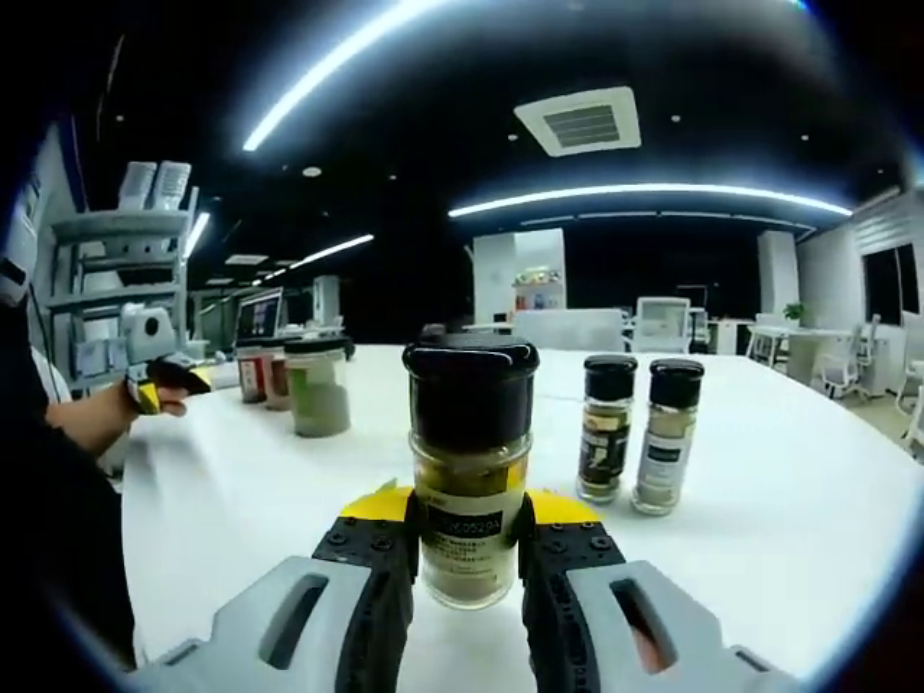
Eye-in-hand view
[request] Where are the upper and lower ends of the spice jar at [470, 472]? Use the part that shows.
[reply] [474, 333] and [464, 608]
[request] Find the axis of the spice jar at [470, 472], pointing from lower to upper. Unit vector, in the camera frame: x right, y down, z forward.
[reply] x=0.03, y=-0.99, z=-0.14
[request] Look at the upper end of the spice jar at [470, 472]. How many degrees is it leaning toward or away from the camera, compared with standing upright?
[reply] 2 deg toward the camera
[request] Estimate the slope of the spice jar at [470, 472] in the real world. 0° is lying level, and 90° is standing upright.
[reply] 85 deg
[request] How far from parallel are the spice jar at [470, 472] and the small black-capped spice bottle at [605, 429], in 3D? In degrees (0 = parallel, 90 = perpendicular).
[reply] 3 deg
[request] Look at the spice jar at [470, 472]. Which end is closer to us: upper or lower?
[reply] the upper end
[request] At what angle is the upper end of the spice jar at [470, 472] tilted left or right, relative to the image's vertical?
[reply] 2 deg right
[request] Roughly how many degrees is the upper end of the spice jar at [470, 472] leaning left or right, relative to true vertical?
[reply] 4 deg right
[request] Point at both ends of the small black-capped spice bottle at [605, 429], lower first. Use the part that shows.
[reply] [593, 503] and [611, 355]
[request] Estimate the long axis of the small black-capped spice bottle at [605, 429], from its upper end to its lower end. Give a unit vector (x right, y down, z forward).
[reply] x=0.02, y=0.99, z=0.11
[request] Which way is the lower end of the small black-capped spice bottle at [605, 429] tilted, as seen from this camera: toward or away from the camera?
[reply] away from the camera
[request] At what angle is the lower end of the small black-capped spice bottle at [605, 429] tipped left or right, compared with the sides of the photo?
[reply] 7 deg left
